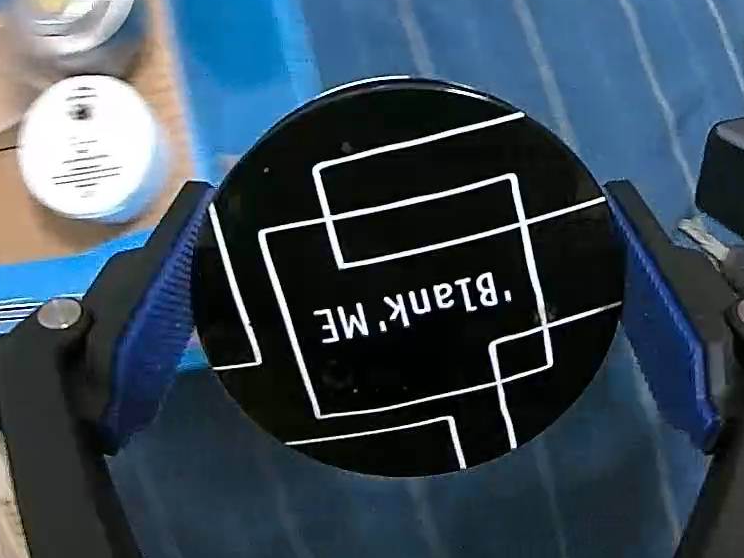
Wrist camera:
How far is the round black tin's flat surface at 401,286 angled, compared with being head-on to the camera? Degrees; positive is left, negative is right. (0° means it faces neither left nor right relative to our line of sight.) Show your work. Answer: Normal (right, down, forward): (0.03, 0.35, -0.94)
Result: -5
